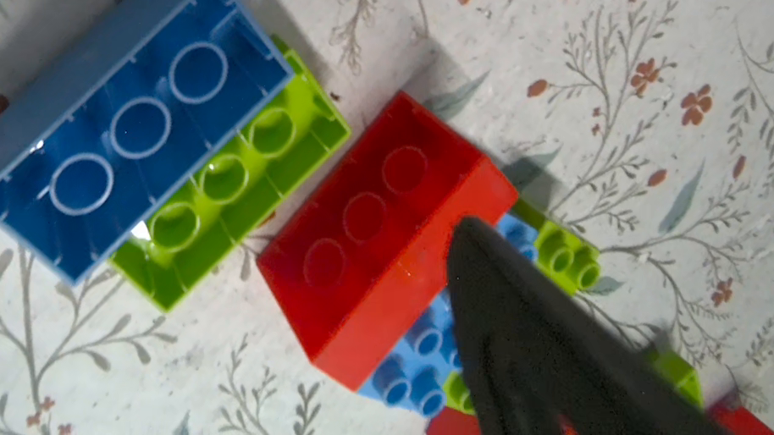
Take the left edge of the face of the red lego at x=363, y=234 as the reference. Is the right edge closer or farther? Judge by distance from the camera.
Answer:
closer
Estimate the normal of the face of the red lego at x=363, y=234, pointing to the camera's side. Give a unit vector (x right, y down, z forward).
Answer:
[-0.49, -0.45, -0.75]
